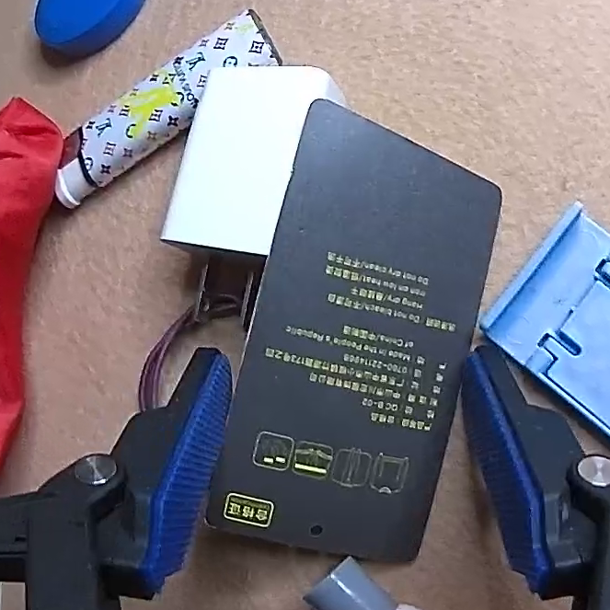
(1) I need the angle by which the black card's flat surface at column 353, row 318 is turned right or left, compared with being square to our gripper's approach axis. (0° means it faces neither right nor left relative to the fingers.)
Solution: Right by 6°
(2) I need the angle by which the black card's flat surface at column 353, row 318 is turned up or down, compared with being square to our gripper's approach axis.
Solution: Up by 20°
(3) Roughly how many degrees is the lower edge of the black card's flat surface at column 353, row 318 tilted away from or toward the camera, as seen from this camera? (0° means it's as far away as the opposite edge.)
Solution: Away from the camera by 5°
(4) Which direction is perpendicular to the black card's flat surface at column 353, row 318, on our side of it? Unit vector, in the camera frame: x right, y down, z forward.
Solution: x=0.04, y=0.06, z=-1.00
